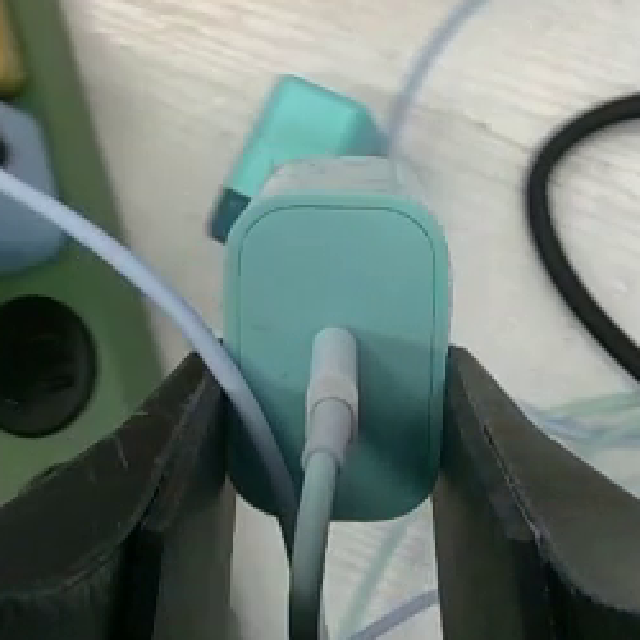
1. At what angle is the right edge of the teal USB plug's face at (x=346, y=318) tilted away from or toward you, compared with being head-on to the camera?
0°
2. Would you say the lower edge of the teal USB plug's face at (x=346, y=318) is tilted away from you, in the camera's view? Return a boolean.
true
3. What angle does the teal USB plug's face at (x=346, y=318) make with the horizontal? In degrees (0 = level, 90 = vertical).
19°
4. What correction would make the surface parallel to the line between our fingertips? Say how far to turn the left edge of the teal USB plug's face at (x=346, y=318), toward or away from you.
0°
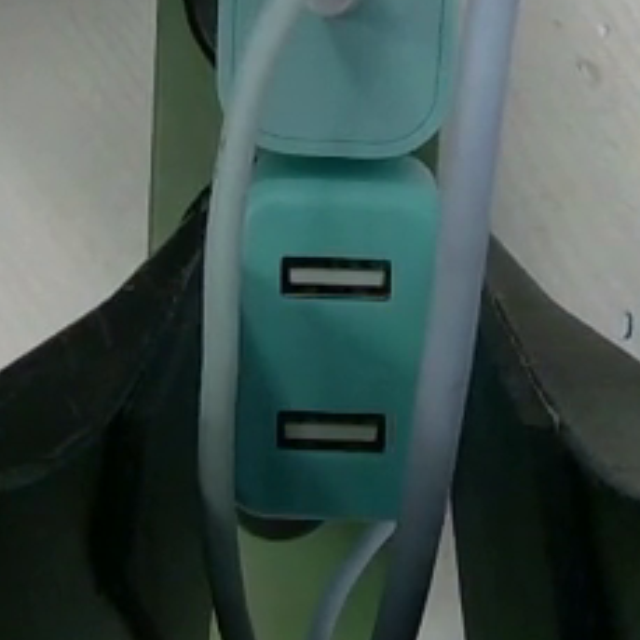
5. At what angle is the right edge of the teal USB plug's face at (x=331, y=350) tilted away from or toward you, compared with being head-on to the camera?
toward me by 2°
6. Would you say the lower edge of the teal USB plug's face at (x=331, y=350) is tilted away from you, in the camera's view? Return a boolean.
true
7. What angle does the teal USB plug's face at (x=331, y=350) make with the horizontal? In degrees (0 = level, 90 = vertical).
8°
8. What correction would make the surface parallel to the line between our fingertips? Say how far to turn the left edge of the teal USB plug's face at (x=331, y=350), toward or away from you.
turn it toward me by 1°
